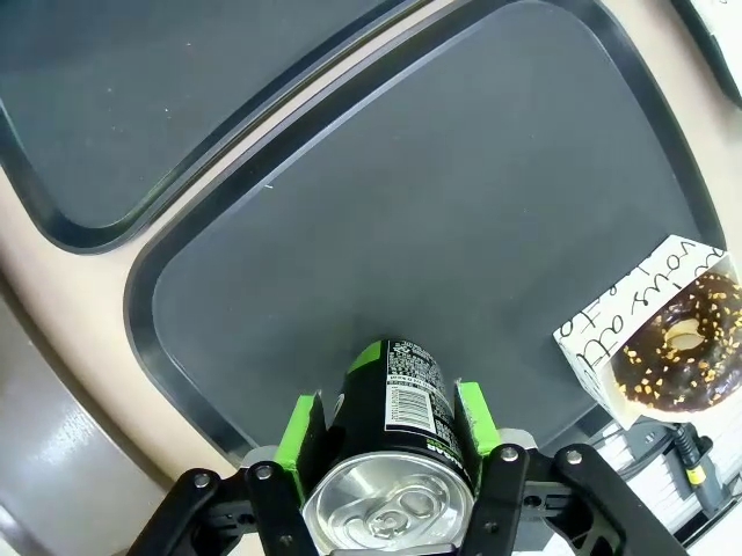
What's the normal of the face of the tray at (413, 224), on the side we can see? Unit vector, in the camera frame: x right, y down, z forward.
x=0.03, y=0.23, z=-0.97

